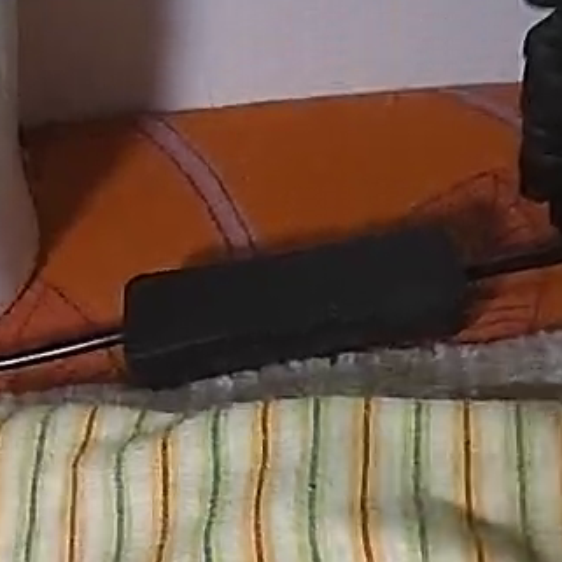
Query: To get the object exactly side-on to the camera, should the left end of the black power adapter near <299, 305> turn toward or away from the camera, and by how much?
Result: 0°
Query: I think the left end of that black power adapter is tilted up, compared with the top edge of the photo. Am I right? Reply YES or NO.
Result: NO
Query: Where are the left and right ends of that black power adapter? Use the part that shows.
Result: <120, 344> and <479, 266>
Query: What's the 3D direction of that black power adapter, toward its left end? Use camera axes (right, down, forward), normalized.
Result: (-0.98, 0.20, 0.01)
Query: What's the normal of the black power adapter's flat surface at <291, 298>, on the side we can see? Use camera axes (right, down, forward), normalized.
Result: (-0.16, -0.71, -0.69)
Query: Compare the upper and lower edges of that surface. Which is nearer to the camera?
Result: The lower edge
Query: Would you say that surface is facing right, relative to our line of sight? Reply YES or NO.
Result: NO
